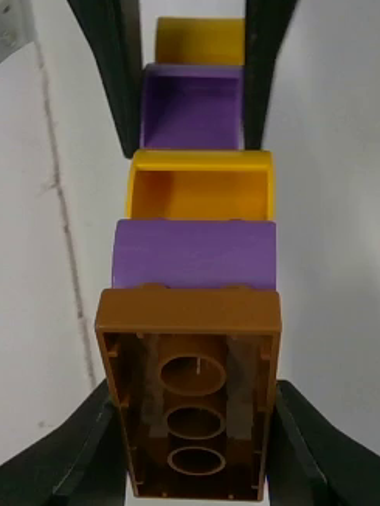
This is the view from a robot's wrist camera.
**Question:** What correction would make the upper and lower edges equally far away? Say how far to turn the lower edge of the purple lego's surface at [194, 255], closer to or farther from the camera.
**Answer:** Turn it 29 degrees farther from the camera.

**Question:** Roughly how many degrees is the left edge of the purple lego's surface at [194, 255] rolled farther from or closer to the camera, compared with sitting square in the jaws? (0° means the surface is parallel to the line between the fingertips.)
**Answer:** 2 degrees farther.

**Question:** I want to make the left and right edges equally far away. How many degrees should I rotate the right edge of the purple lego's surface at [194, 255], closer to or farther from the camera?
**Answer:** Turn it 4 degrees farther from the camera.

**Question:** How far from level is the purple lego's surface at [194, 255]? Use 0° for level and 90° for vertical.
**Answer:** 29 degrees.

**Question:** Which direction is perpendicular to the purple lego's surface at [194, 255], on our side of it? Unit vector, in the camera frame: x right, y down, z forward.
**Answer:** x=-0.06, y=-0.48, z=-0.87

